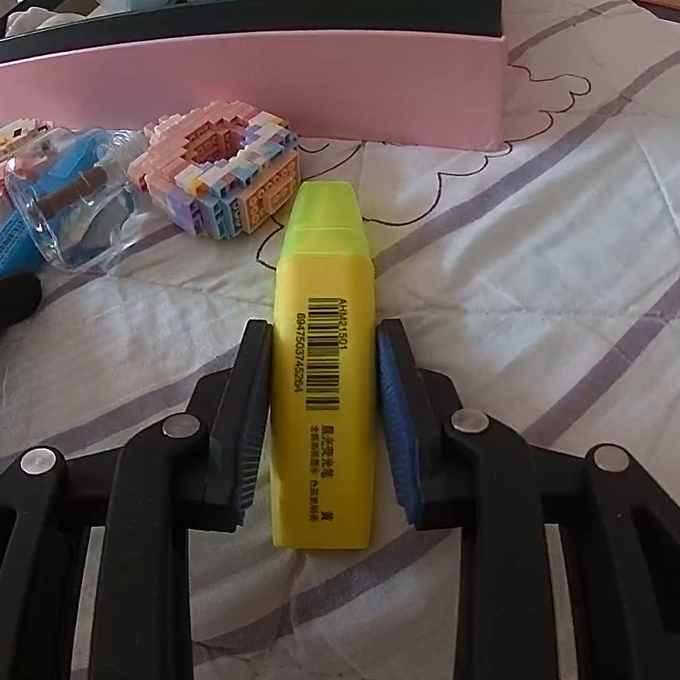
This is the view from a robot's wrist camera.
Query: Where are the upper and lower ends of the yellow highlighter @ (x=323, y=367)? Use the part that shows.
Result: (x=329, y=182) and (x=316, y=549)
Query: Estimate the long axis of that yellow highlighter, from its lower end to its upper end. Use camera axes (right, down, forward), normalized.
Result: x=0.02, y=-0.96, z=0.29
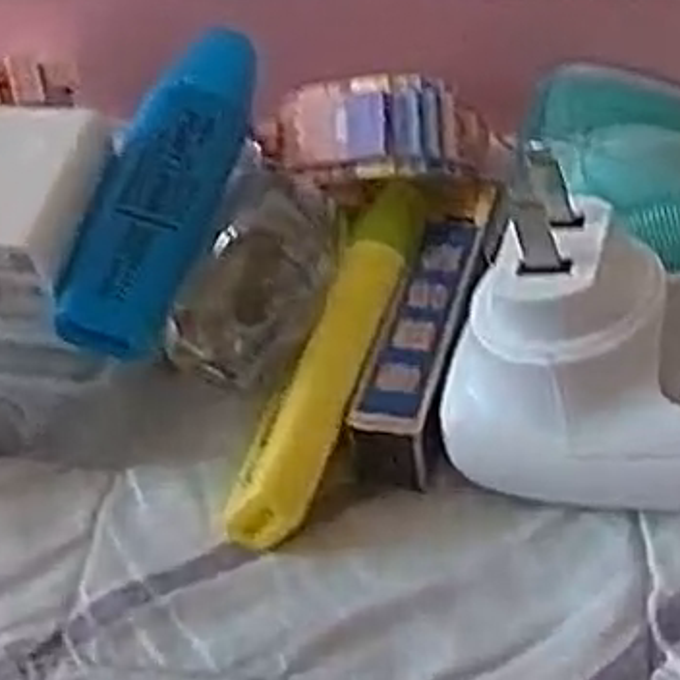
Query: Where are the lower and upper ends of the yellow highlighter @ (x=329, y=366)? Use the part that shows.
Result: (x=250, y=549) and (x=409, y=183)
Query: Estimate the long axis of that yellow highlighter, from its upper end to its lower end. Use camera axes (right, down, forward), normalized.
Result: x=-0.32, y=0.73, z=-0.60
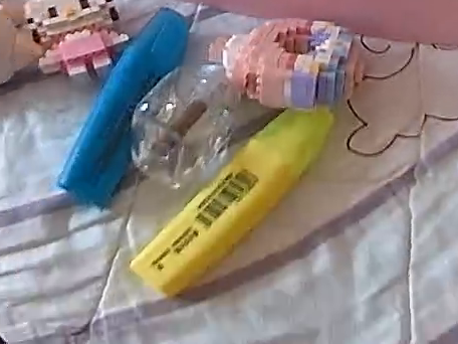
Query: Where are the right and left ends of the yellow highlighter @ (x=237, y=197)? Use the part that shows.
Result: (x=327, y=106) and (x=143, y=279)
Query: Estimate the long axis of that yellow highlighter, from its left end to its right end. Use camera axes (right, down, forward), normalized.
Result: x=0.68, y=-0.72, z=0.14
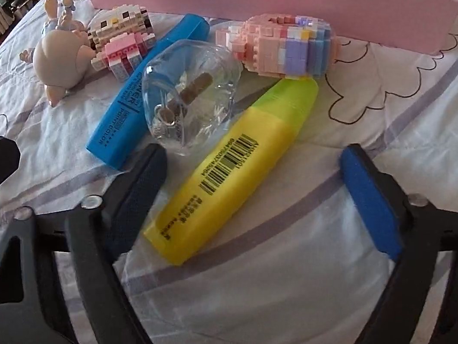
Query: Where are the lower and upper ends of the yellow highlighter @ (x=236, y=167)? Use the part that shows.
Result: (x=159, y=253) and (x=308, y=76)
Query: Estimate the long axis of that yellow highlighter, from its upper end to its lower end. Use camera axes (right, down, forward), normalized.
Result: x=-0.64, y=0.77, z=-0.06
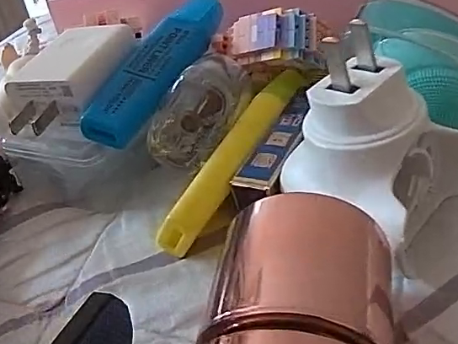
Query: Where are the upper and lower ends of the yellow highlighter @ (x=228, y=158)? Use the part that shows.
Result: (x=293, y=67) and (x=165, y=251)
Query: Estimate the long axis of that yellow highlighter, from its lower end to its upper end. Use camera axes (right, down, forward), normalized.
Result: x=0.46, y=-0.67, z=0.58
